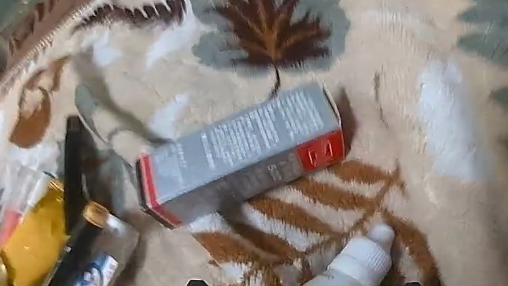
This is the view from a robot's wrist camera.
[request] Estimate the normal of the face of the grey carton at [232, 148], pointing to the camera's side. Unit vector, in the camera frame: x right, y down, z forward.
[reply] [-0.27, -0.46, -0.85]
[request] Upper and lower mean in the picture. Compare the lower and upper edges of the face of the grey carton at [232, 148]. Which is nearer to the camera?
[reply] the lower edge
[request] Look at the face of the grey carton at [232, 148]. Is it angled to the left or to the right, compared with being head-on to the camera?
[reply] to the left
